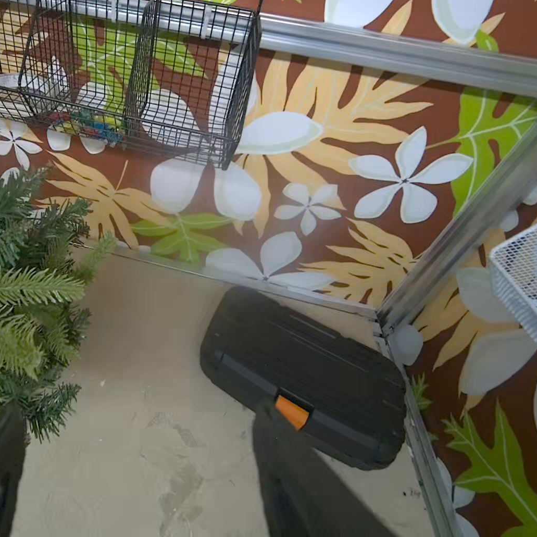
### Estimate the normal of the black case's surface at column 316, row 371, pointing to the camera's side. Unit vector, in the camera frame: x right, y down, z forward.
x=0.32, y=-0.68, z=-0.66

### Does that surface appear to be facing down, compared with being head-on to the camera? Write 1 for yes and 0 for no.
0

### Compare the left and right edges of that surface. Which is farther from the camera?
the right edge

